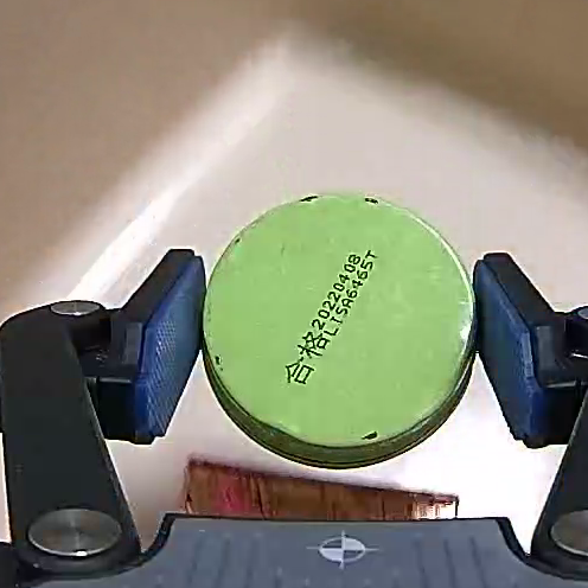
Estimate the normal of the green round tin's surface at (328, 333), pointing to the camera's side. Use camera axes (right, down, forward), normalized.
x=-0.07, y=-0.44, z=-0.89
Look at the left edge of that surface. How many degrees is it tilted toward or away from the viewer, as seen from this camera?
3 degrees away
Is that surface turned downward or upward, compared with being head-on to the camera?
up
